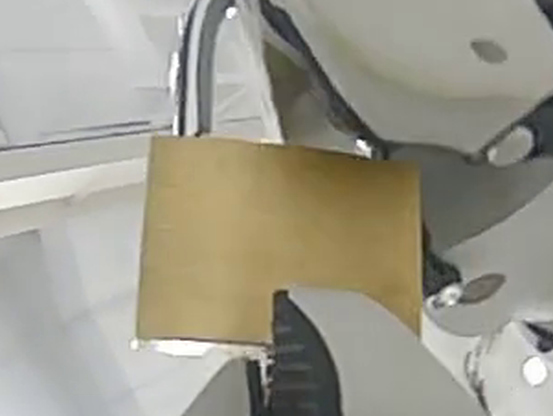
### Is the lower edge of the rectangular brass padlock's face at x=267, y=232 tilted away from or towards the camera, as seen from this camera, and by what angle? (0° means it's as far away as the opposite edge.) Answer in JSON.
{"direction": "towards", "degrees": 17}

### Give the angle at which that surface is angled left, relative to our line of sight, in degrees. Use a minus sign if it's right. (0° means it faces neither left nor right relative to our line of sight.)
-2

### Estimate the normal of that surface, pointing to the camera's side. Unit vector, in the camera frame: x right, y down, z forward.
(0.04, -0.32, -0.95)

